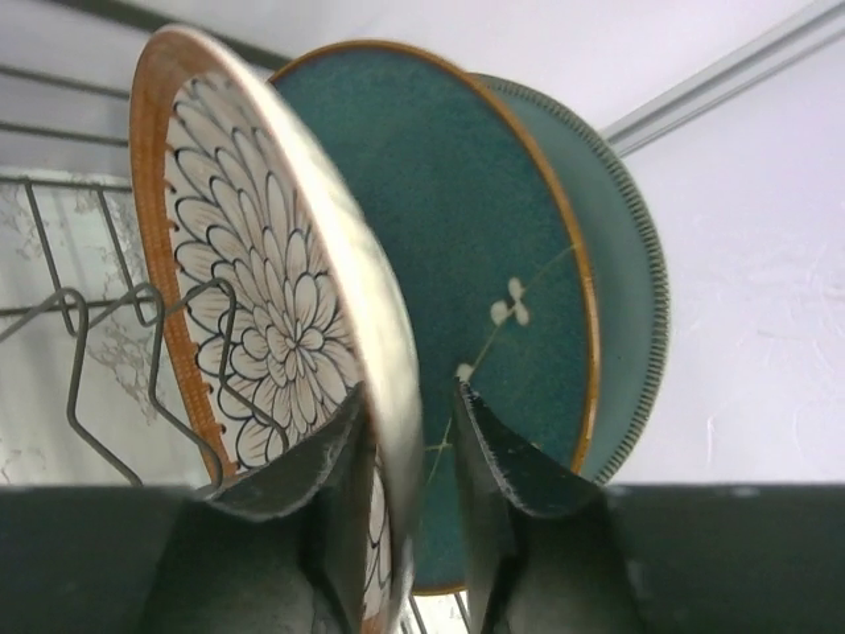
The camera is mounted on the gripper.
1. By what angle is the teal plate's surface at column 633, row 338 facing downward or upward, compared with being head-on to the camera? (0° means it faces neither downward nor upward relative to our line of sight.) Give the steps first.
Normal (right, down, forward): [-0.56, 0.04, -0.83]
Result: 5 deg downward
